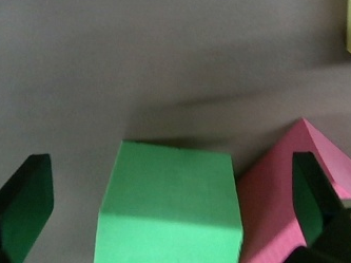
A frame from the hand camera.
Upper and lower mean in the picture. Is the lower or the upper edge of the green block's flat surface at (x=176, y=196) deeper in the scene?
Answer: upper
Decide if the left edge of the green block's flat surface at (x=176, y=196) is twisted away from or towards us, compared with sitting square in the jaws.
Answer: towards
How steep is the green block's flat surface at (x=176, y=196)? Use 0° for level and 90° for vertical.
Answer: 87 degrees
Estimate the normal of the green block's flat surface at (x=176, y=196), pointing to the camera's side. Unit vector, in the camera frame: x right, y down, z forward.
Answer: [0.13, -0.84, -0.52]
